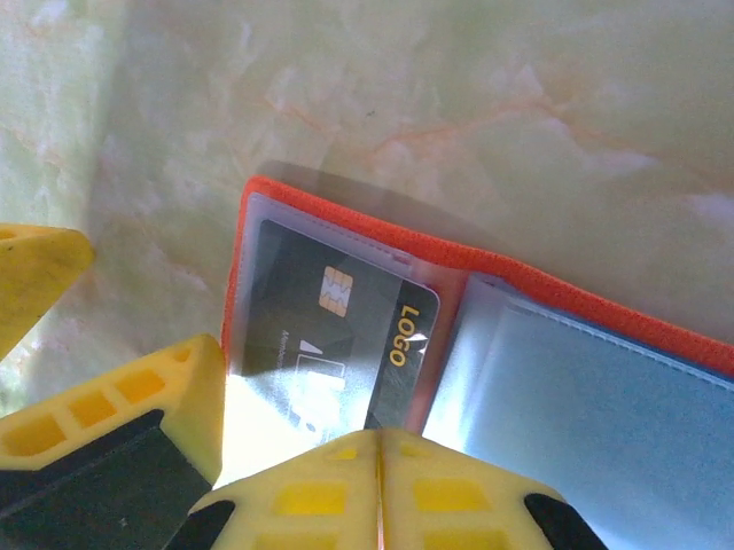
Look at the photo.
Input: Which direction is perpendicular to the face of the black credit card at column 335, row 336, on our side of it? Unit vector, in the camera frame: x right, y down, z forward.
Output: (-0.54, 0.19, -0.82)
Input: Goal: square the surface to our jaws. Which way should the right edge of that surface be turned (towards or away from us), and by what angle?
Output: turn it away from us by 32°
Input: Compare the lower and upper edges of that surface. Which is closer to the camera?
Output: upper
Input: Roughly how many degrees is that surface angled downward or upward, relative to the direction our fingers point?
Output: up by 13°
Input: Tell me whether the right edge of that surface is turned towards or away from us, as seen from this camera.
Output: towards
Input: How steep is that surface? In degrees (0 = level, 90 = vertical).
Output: 0°
